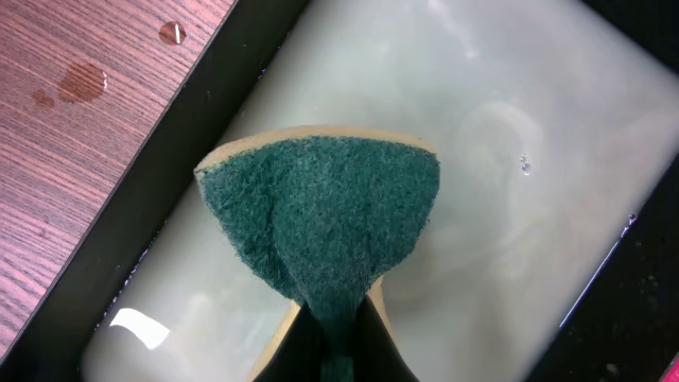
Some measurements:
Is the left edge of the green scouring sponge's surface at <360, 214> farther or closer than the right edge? closer
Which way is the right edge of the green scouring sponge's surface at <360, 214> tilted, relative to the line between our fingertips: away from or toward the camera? away
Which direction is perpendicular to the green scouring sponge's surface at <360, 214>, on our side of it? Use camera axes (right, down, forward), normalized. (0.18, 0.06, -0.98)
